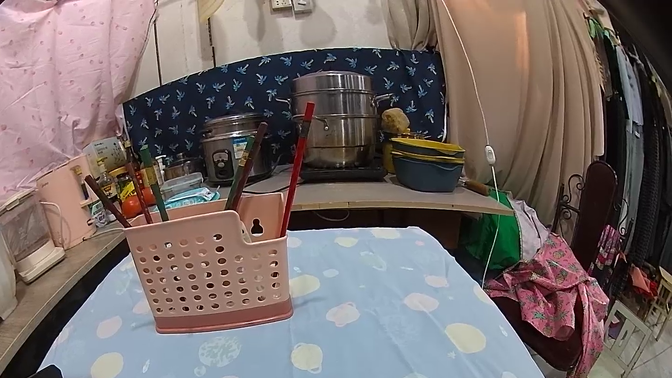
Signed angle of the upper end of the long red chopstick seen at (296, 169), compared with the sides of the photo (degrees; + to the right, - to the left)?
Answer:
12
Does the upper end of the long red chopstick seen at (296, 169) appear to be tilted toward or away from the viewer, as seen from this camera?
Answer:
toward
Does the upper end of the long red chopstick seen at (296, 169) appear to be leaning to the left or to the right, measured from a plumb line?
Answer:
right
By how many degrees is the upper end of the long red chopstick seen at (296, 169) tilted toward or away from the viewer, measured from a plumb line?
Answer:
0°
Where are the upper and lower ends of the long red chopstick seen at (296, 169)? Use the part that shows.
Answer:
(311, 102) and (282, 237)
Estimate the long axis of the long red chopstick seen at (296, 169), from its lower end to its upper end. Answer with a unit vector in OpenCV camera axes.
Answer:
x=0.25, y=-0.95, z=-0.20
